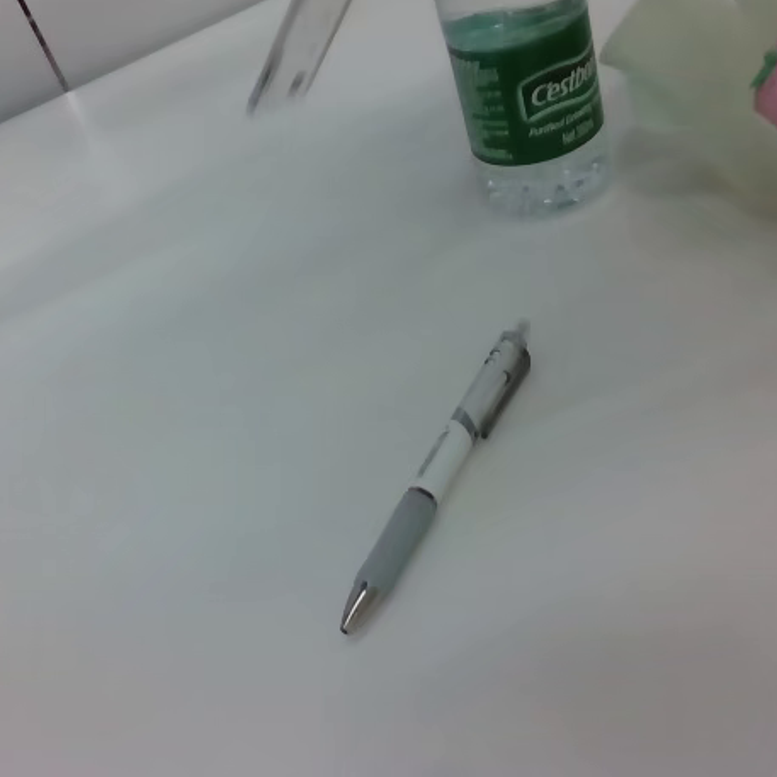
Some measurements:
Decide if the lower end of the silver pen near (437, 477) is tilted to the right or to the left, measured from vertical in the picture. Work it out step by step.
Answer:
Ends: lower (342, 632); upper (531, 325)
Result: left
